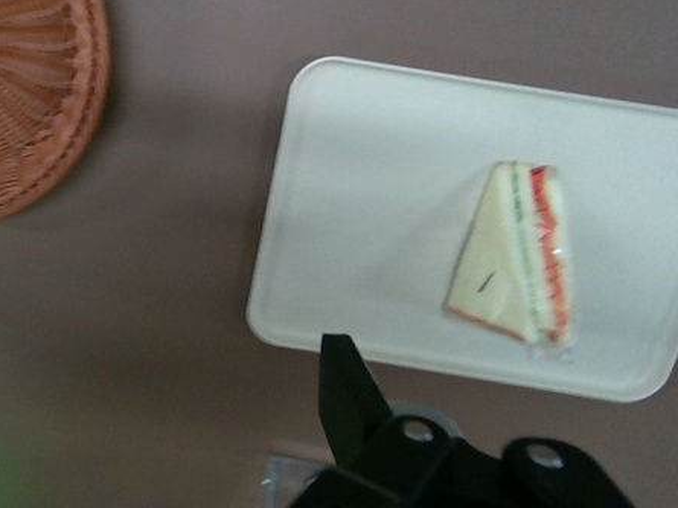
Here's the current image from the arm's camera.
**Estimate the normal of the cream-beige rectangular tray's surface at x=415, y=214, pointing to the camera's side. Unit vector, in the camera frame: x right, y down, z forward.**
x=0.15, y=0.43, z=-0.89

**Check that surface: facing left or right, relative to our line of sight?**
right

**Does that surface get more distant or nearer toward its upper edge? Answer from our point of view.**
nearer

